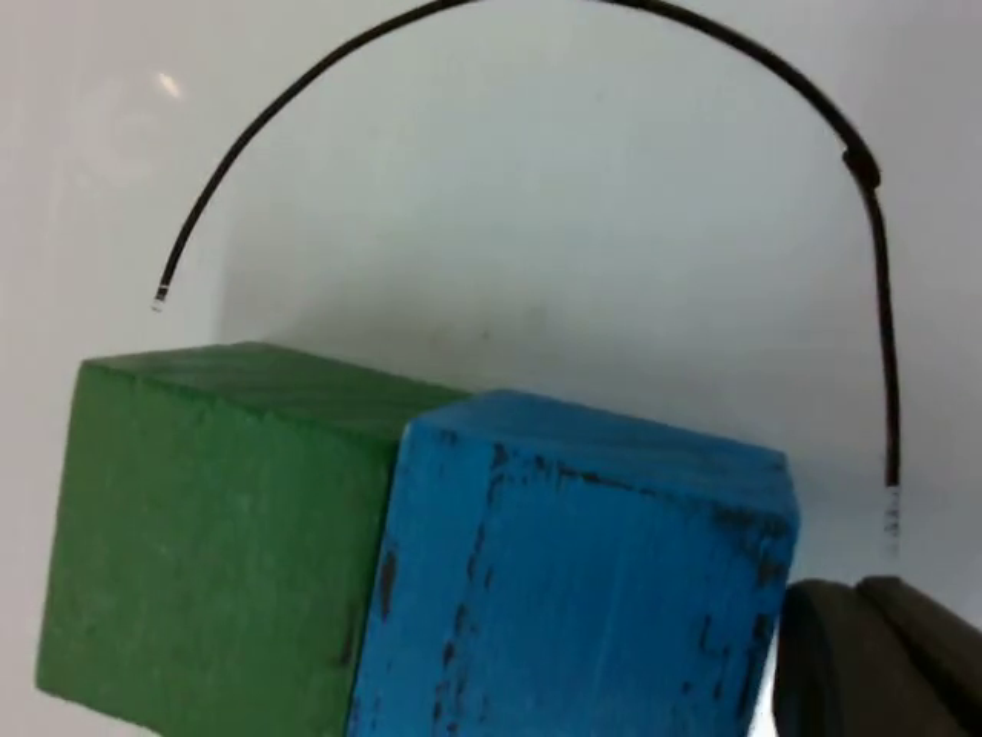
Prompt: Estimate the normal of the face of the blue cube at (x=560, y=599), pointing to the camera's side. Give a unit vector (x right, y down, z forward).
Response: [-0.27, 0.04, -0.96]

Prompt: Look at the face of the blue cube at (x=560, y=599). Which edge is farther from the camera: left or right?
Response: The left edge

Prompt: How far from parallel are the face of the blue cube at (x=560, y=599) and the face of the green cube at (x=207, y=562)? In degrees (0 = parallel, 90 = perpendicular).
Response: 0 deg

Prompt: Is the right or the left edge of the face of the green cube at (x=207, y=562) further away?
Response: The left edge

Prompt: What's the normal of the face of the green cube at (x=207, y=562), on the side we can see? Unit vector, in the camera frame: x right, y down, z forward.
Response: [-0.27, 0.05, -0.96]

